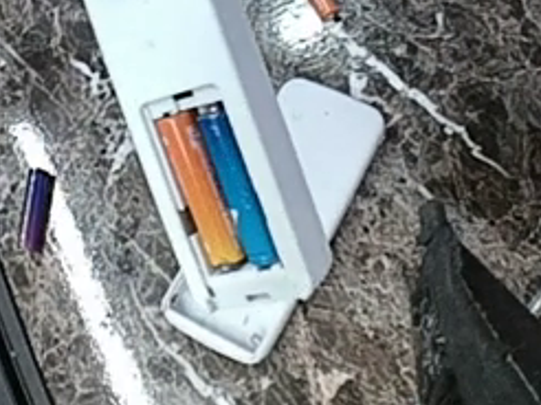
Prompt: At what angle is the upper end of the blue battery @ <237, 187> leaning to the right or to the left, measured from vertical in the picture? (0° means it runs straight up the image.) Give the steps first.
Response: Ends: upper <207, 107>; lower <266, 267>
Result: 20° left

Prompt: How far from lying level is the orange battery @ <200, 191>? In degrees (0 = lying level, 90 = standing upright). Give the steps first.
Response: Ends: upper <172, 114>; lower <229, 267>
Axis, lower to upper (right, down, forward): (-0.33, -0.90, -0.27)
Up: (-0.12, -0.17, -0.98)
Result: 27°

